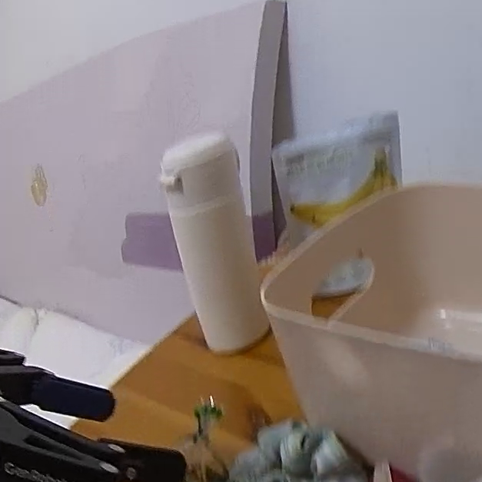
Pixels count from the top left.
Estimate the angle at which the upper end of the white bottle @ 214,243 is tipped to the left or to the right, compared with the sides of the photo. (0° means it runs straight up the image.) Left by 12 deg.
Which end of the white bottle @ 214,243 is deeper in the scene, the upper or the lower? Lower.
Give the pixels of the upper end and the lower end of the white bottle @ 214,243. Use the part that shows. 195,135 and 242,349
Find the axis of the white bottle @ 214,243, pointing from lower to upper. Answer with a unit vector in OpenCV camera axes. x=-0.23, y=-0.90, z=-0.36
